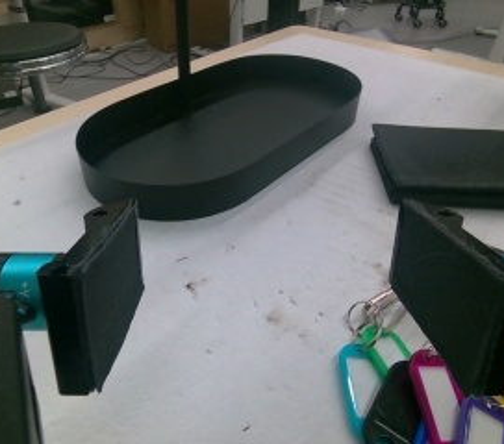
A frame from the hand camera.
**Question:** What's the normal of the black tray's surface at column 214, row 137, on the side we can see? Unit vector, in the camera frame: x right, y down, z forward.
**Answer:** x=0.05, y=-0.77, z=-0.64

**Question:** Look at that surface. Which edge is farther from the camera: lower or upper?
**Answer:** Upper

